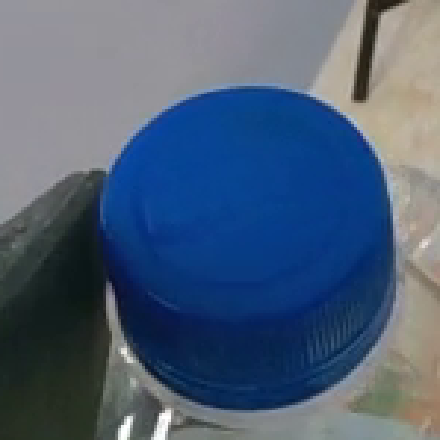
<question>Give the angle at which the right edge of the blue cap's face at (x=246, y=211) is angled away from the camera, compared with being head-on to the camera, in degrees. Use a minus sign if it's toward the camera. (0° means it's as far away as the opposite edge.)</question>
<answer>-4</answer>
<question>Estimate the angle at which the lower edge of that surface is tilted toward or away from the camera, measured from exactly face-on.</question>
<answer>25° toward the camera</answer>
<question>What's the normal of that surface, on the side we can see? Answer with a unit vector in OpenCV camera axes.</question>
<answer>x=-0.08, y=-0.41, z=-0.91</answer>
